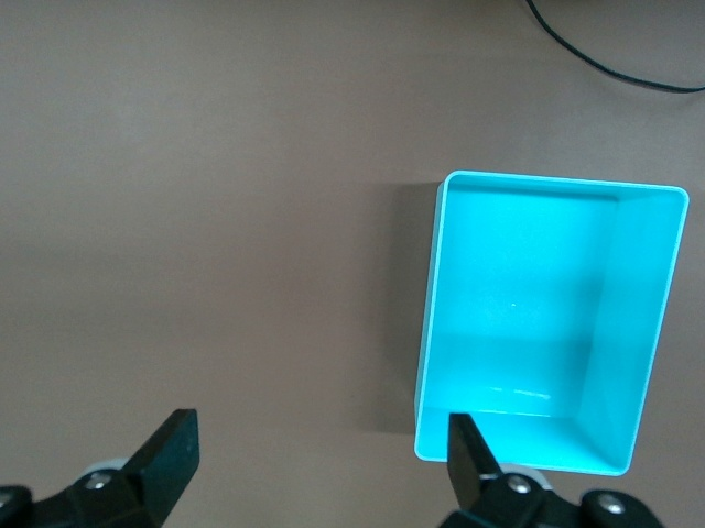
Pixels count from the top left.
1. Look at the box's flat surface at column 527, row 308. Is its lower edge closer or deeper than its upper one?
Deeper
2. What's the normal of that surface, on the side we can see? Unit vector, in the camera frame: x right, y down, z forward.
x=-0.04, y=0.18, z=-0.98
